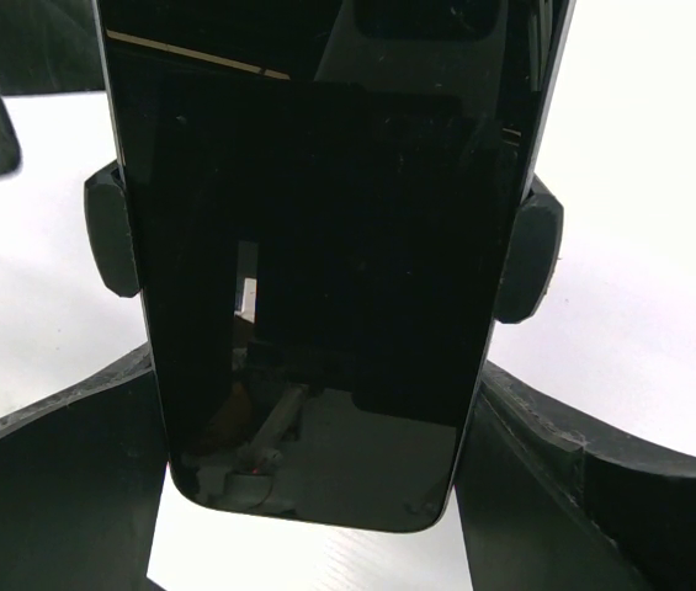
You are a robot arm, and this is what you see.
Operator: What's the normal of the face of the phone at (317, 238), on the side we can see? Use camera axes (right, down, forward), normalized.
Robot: (-0.04, 0.50, -0.87)
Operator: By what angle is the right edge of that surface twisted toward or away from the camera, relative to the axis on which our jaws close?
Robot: toward by 5 degrees
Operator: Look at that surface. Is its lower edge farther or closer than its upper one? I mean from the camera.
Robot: farther
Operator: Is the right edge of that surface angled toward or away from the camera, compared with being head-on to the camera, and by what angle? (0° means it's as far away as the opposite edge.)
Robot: toward by 6 degrees
